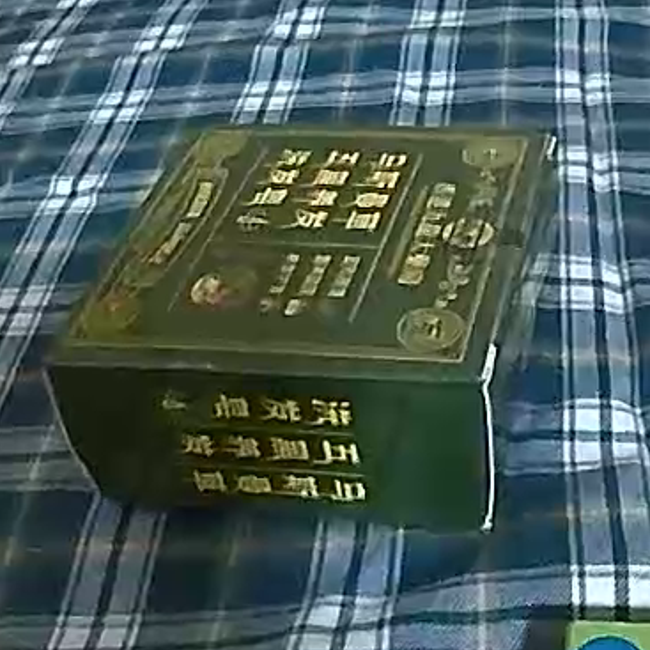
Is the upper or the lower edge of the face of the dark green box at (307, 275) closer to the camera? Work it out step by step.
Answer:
Normal (right, down, forward): (-0.13, -0.77, -0.63)
Result: lower
